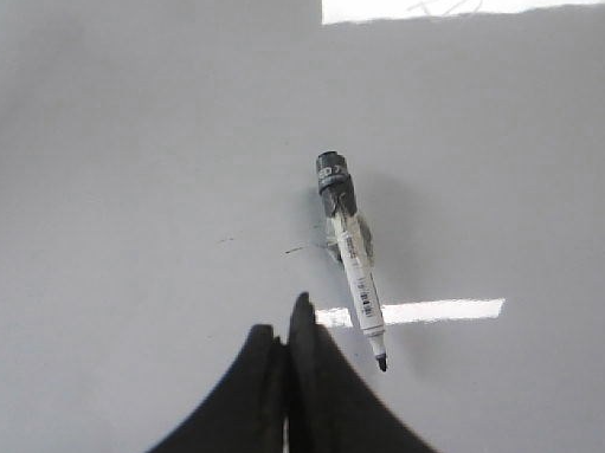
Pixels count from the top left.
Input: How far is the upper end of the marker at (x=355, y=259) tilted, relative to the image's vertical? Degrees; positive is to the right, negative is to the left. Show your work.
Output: Ends: upper (x=328, y=151); lower (x=384, y=370)
Result: -14
